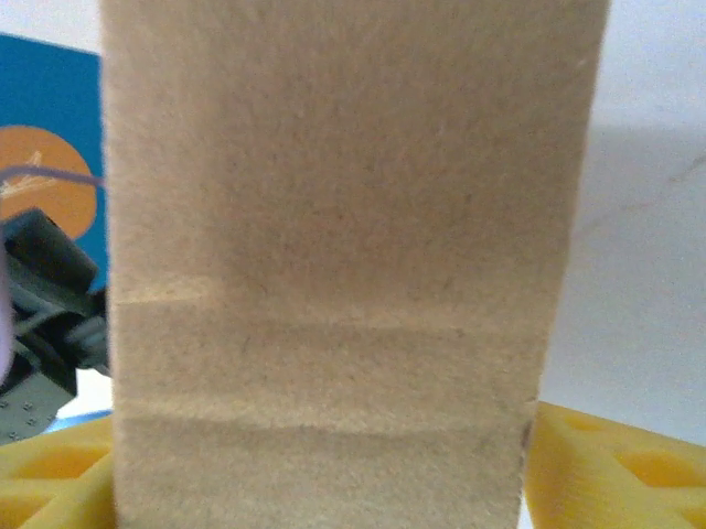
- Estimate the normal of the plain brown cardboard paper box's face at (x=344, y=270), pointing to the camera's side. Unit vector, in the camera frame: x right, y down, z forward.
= x=0.03, y=0.22, z=-0.97
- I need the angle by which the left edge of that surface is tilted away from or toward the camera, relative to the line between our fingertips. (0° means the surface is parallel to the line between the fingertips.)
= 2° toward the camera
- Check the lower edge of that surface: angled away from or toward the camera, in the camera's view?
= Away from the camera
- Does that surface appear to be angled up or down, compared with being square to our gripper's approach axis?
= Up
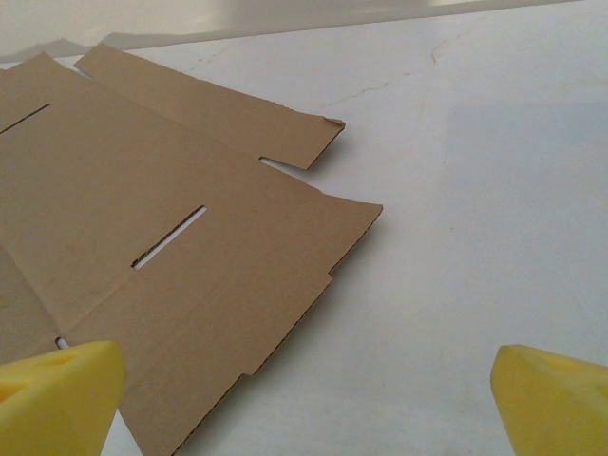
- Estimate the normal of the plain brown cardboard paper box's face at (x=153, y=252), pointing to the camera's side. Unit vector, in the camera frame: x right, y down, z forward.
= x=-0.19, y=-0.62, z=-0.76
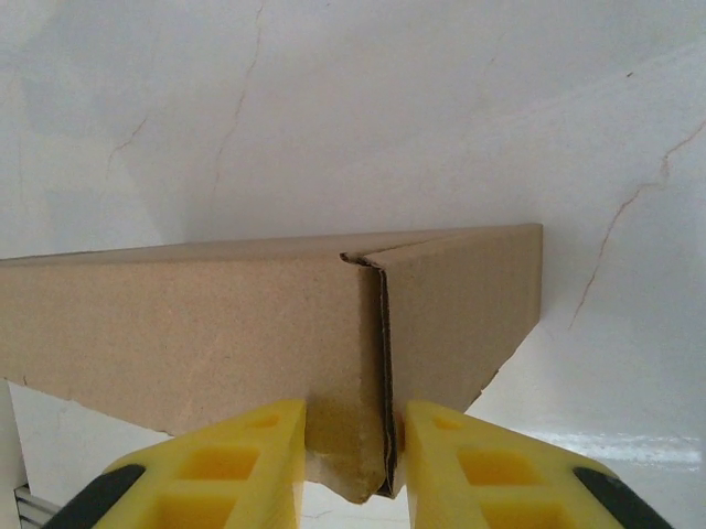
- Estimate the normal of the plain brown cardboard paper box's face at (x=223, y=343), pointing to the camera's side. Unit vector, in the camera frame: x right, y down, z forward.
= x=-0.56, y=0.09, z=-0.82
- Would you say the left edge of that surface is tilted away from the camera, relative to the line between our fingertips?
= Yep
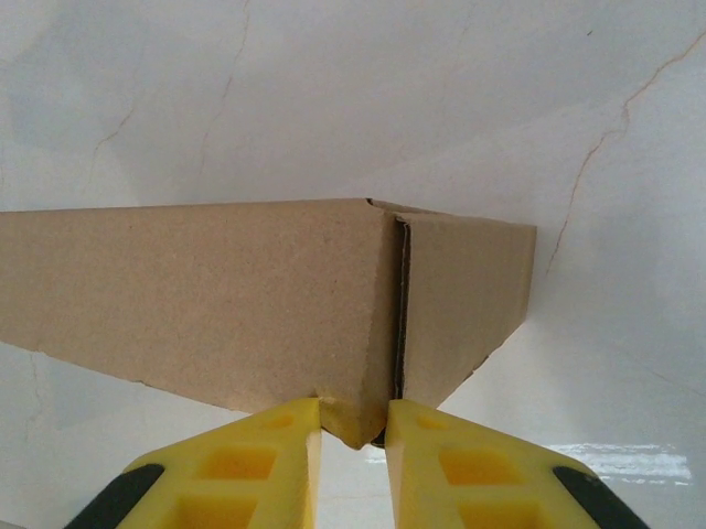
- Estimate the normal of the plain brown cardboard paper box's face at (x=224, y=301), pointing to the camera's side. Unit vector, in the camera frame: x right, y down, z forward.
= x=-0.54, y=-0.04, z=-0.84
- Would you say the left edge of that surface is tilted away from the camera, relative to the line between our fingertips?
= Yep
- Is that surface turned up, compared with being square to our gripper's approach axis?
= Yep
